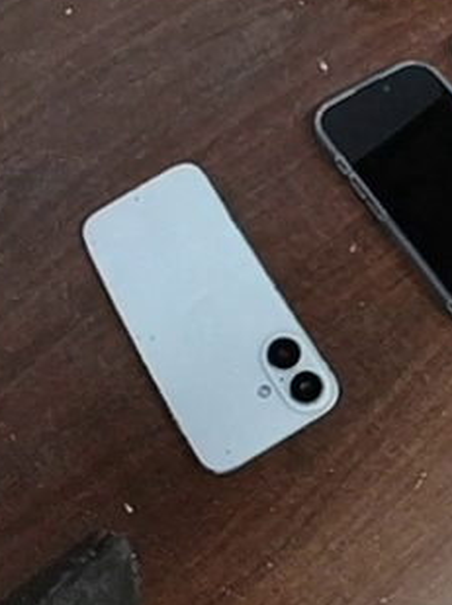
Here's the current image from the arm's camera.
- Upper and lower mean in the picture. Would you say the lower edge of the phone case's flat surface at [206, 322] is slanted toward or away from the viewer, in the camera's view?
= Toward
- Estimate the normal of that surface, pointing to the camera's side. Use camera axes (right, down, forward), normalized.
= x=-0.19, y=-0.33, z=-0.93
